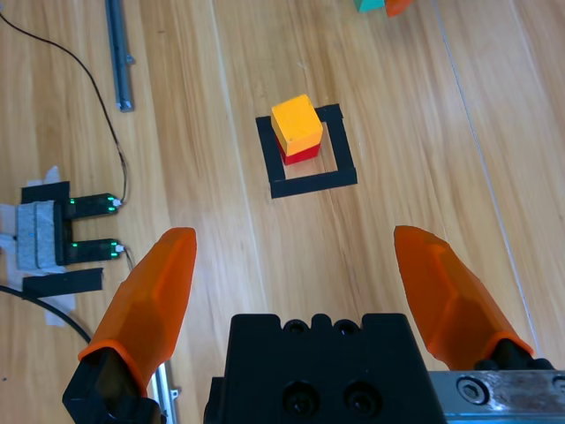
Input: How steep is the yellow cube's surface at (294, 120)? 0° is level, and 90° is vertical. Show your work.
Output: Normal (right, down, forward): (0.02, -0.16, -0.99)
Up: (0.02, -0.18, -0.98)
Result: 1 degree
